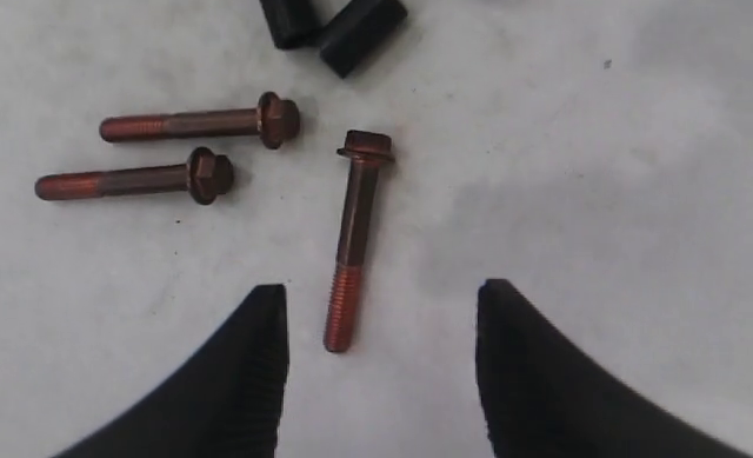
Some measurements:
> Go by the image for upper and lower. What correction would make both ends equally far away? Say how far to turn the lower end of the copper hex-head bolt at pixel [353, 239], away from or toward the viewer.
turn it 10° toward the viewer
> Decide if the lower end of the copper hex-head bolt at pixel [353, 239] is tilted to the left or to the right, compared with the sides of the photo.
left
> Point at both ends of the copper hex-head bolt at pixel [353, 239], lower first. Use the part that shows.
[337, 353] and [368, 132]
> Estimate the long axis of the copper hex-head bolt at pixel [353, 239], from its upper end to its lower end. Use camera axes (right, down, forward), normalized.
(-0.14, 0.98, 0.15)
